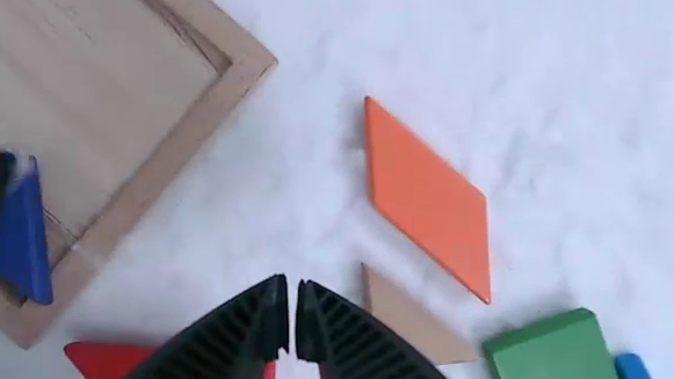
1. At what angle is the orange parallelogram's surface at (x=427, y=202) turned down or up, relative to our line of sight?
up by 2 degrees
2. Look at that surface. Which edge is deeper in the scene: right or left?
the right edge
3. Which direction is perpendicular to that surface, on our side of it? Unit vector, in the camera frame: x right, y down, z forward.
[0.10, -0.06, -0.99]
